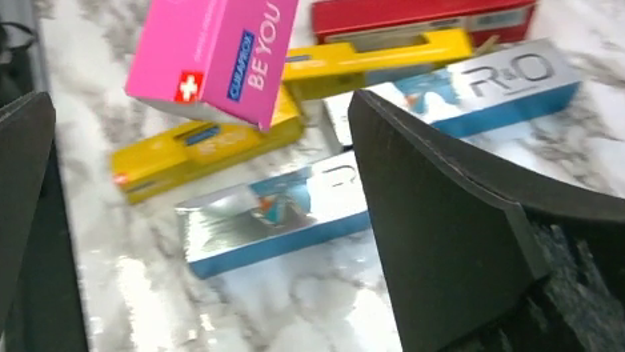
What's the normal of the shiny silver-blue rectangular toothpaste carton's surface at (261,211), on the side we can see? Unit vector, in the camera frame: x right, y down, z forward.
(-0.08, -0.45, -0.89)
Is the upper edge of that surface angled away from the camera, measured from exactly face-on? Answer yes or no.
yes
